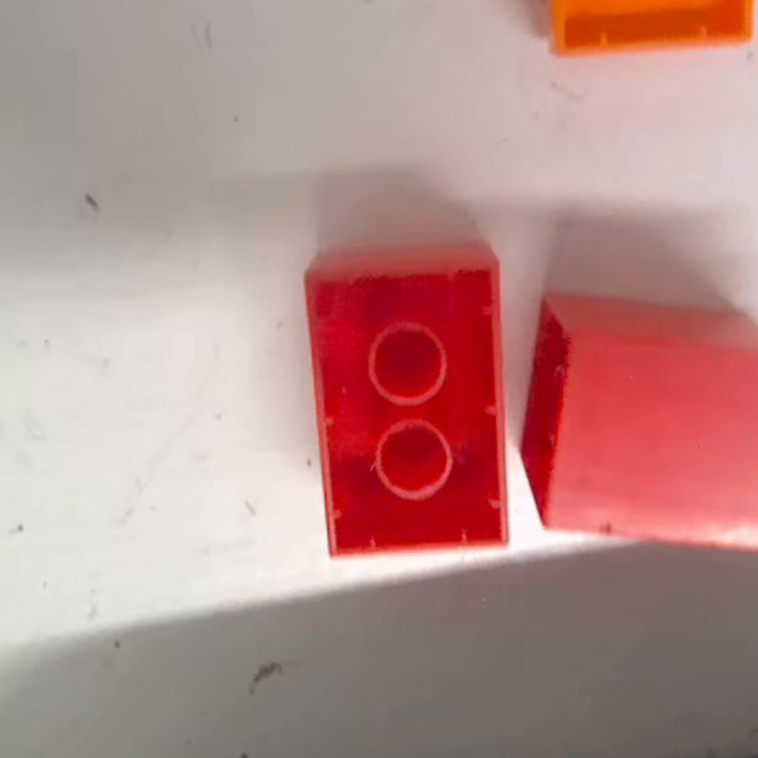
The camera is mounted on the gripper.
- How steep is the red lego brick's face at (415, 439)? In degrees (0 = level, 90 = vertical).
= 2°.
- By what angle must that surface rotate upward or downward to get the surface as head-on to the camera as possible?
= Turn it up by 19°.
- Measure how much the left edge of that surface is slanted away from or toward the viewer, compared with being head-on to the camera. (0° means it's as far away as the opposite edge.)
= Toward by 2°.
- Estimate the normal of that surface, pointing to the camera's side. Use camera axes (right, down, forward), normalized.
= x=-0.01, y=0.26, z=-0.96
